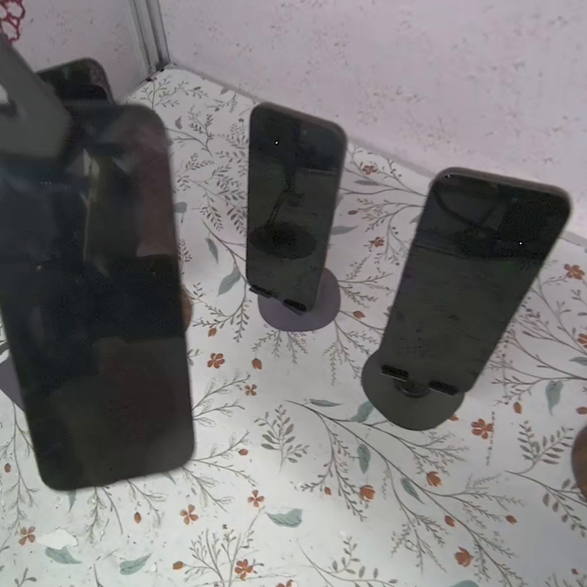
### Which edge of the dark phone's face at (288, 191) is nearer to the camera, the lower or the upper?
the upper edge

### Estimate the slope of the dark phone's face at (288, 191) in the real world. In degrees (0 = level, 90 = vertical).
80 degrees

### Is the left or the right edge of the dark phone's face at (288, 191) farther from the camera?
the left edge

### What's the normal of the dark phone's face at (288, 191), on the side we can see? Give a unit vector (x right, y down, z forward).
[-0.46, 0.55, -0.69]

